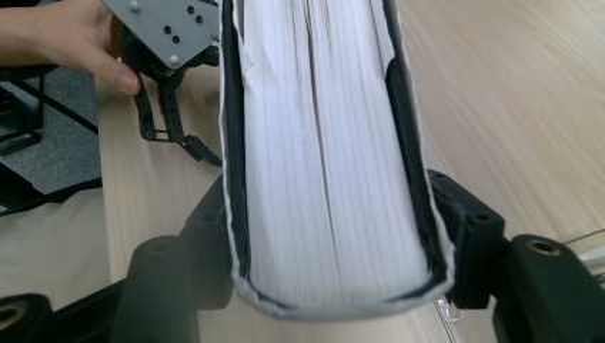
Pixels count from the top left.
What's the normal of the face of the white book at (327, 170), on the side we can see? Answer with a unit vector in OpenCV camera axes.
[0.03, -0.25, -0.97]

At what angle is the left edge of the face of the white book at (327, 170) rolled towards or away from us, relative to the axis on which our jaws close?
Towards us by 1 degree.

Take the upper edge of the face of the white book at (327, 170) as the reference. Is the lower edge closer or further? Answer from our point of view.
Closer.

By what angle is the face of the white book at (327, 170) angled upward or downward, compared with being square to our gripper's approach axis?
Upward by 33 degrees.

